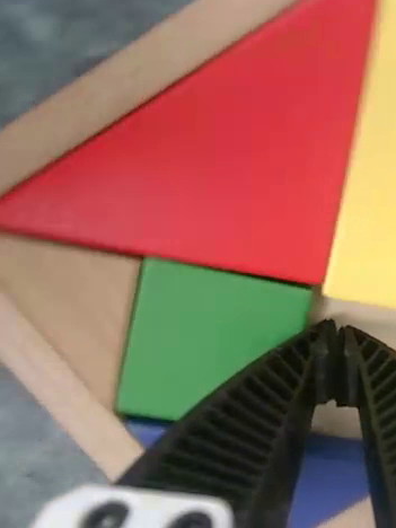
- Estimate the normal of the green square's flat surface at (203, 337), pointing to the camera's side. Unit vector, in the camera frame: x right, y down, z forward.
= (-0.14, 0.21, -0.97)
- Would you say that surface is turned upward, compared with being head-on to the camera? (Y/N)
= N
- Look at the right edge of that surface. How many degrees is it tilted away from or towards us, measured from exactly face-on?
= 8° towards us
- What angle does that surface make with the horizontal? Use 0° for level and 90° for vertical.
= 1°
